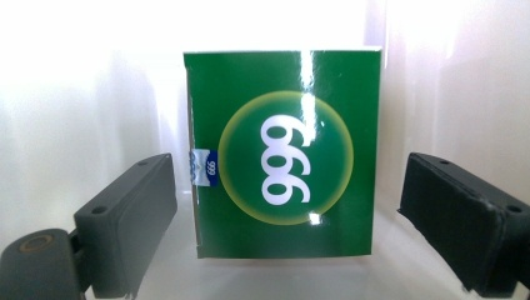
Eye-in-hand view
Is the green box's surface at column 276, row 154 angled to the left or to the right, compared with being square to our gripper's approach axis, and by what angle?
2 degrees left.
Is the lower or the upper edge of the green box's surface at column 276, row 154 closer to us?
Upper.
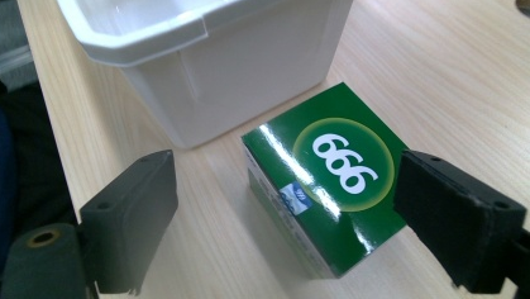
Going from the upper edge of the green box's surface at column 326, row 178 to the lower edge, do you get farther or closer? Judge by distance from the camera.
Closer.
